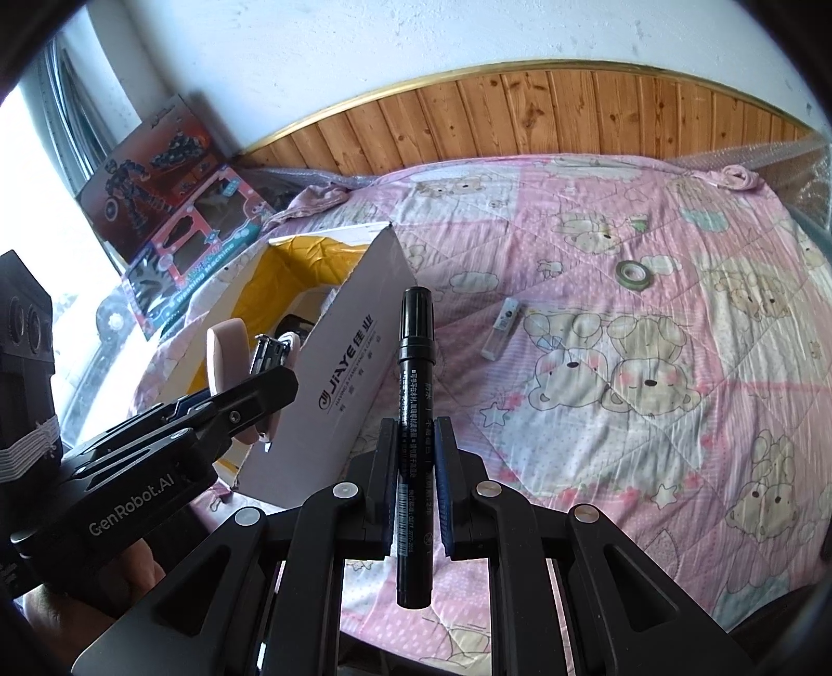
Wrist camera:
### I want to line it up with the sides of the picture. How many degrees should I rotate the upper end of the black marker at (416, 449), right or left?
0°.

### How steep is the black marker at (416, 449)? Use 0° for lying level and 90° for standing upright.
14°.

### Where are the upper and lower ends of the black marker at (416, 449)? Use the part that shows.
(416, 286) and (415, 608)

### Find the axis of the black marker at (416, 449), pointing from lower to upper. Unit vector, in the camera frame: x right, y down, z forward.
x=0.00, y=-0.91, z=0.41

